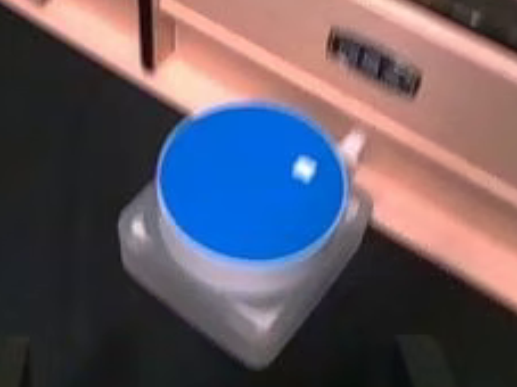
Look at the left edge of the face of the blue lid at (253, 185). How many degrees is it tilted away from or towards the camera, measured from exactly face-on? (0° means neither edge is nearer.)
4° towards.
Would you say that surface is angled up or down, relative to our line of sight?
Up.
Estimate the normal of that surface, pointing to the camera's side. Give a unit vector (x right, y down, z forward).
[0.06, -0.52, -0.85]
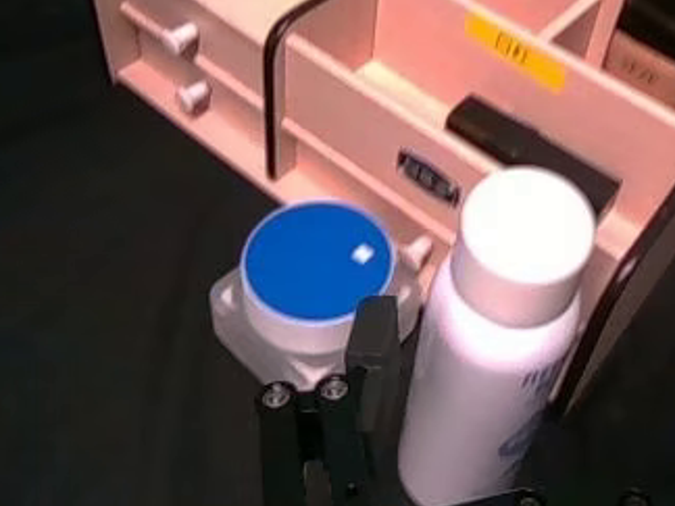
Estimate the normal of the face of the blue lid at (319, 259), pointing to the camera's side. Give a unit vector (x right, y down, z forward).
[0.01, -0.61, -0.79]
